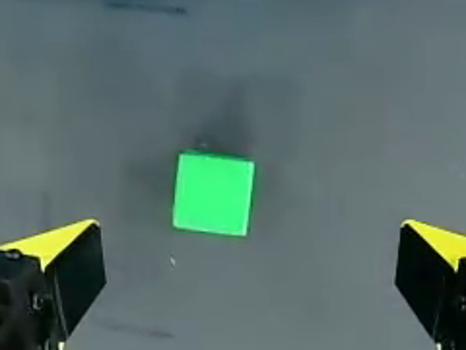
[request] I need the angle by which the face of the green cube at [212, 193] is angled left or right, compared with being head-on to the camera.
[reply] 4° left.
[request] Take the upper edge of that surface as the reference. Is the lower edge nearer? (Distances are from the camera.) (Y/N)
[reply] N
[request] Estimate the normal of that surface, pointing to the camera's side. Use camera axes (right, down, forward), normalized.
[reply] [-0.03, 0.10, -0.99]
